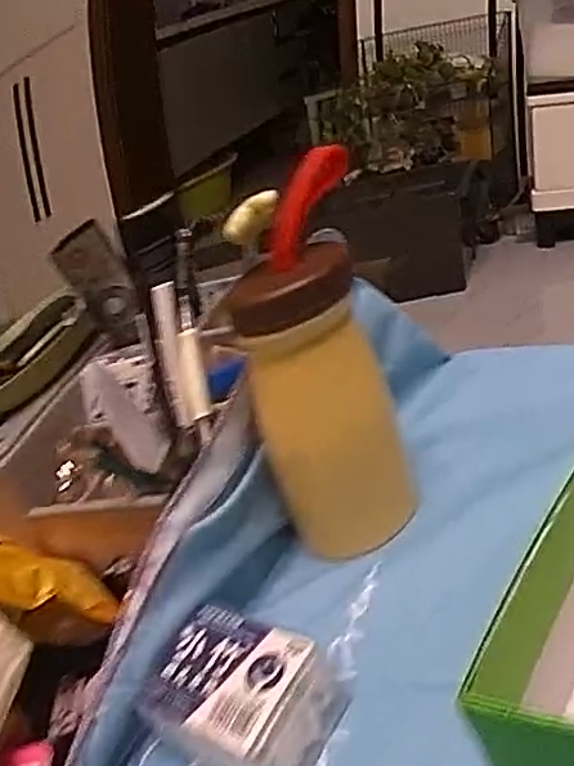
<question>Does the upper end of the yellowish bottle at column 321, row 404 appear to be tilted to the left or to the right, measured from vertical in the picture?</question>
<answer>to the left</answer>
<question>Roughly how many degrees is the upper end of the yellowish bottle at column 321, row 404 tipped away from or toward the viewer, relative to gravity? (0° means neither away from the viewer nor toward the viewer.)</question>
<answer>away from the viewer by 4°</answer>
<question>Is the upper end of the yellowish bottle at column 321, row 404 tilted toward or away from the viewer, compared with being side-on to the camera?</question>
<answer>toward the viewer</answer>
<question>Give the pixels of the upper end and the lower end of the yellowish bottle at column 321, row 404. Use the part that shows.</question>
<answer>column 282, row 255 and column 372, row 549</answer>
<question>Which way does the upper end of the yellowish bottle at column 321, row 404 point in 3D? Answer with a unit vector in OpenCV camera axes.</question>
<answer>x=-0.34, y=-0.87, z=-0.36</answer>
